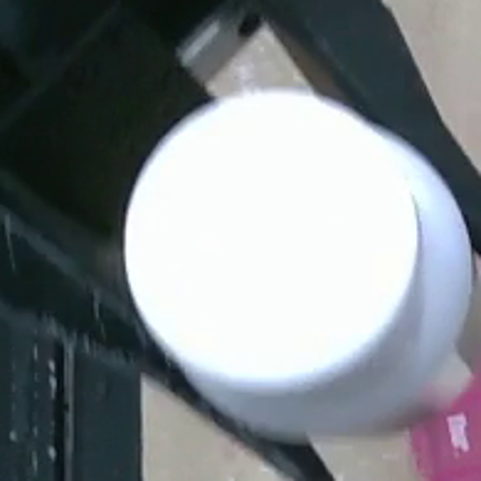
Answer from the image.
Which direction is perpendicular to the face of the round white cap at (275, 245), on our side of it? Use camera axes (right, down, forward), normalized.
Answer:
(-0.28, -0.23, -0.93)
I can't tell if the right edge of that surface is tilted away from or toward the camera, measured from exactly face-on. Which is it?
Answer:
toward
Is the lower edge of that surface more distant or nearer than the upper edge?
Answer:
nearer
